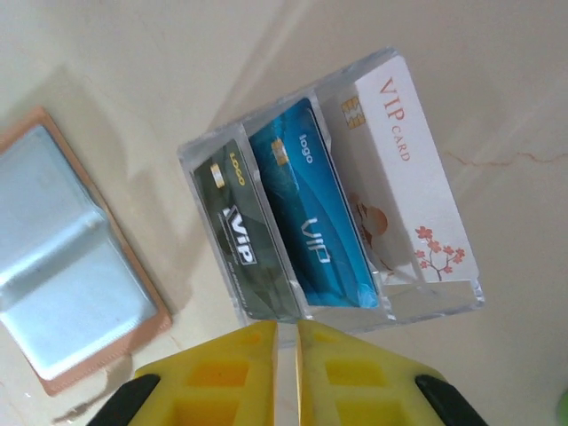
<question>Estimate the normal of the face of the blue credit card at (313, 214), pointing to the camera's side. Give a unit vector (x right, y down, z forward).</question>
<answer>x=-0.71, y=0.27, z=-0.65</answer>
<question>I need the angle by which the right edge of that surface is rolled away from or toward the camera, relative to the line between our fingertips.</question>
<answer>toward by 45 deg</answer>
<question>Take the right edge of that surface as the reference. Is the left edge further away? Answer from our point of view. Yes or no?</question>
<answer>yes</answer>
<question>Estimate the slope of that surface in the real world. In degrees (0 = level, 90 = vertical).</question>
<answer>40 deg</answer>
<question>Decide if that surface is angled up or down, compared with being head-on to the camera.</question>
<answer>down</answer>
